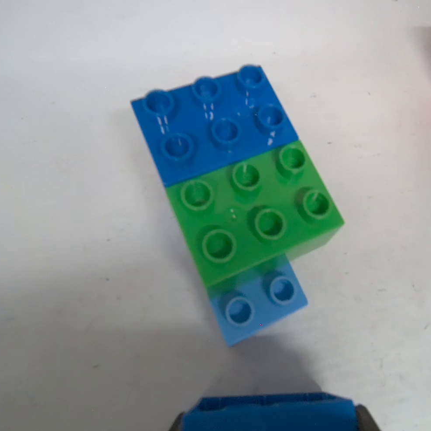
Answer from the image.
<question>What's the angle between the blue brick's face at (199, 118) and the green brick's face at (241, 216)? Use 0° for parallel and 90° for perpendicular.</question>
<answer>1°</answer>
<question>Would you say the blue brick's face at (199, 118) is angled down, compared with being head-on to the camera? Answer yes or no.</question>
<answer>no</answer>
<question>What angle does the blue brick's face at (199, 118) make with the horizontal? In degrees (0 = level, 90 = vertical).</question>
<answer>1°</answer>
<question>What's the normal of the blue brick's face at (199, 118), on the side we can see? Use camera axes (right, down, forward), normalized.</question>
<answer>(-0.03, -0.40, -0.92)</answer>
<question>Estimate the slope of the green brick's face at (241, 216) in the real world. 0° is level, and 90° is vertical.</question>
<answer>1°</answer>
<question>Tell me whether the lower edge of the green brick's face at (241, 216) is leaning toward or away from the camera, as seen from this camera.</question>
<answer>toward the camera</answer>
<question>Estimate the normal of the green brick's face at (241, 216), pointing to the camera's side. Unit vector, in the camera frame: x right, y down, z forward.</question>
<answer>(-0.03, -0.41, -0.91)</answer>
